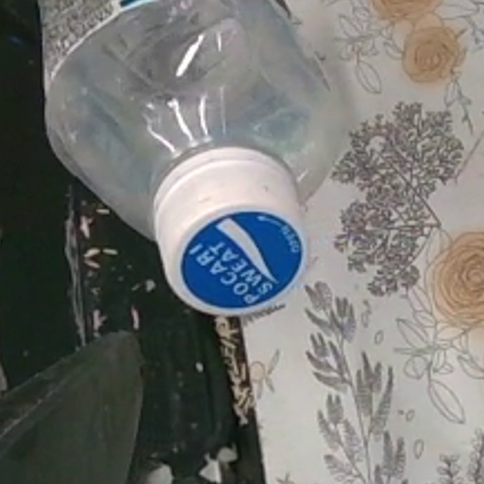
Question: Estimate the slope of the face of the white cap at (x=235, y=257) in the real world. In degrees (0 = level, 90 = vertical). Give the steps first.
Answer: Normal (right, down, forward): x=0.16, y=0.57, z=-0.80
Up: x=-0.54, y=-0.28, z=-0.79
Result: 67 degrees.

